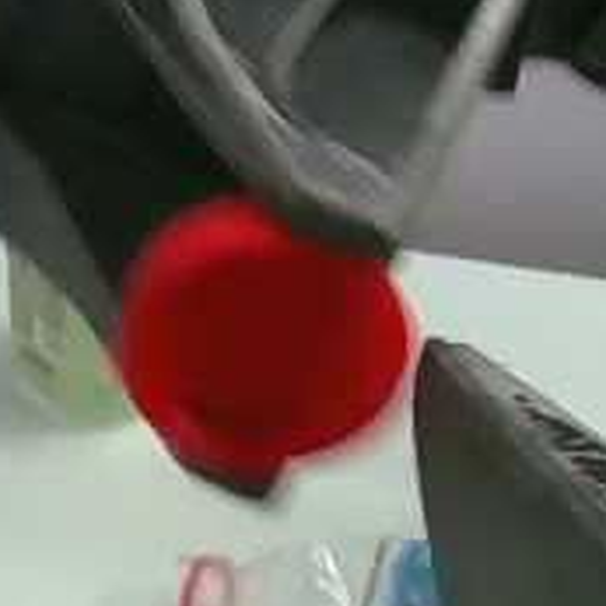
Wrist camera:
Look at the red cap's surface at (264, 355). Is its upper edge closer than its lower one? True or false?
True.
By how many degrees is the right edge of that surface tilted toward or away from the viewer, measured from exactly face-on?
Away by 3°.
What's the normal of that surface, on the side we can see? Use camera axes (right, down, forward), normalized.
x=0.08, y=0.36, z=-0.93
